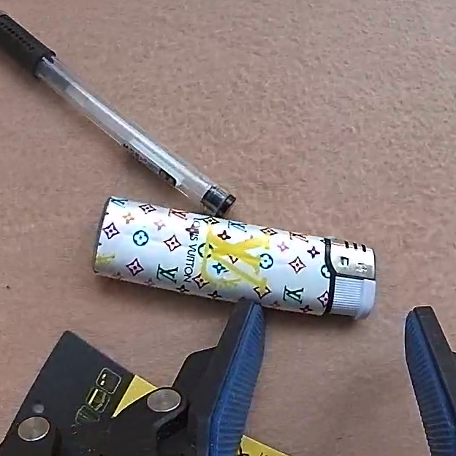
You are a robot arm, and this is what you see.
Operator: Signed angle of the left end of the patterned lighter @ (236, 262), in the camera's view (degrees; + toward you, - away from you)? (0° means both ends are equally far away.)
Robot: 3
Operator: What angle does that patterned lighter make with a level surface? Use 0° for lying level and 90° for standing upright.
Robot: 2°
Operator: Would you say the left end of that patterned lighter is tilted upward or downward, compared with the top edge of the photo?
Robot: up
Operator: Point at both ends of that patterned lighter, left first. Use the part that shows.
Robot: (98, 232) and (376, 287)
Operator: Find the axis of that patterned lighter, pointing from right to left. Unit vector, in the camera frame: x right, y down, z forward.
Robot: x=-0.98, y=-0.20, z=-0.02
